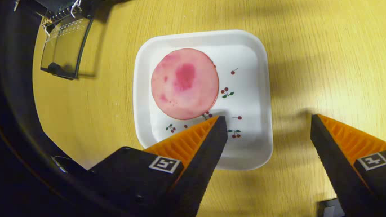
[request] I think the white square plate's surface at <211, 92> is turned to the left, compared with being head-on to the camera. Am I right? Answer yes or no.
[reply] yes
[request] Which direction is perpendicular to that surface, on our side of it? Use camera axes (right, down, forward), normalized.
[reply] x=-0.41, y=0.06, z=-0.91
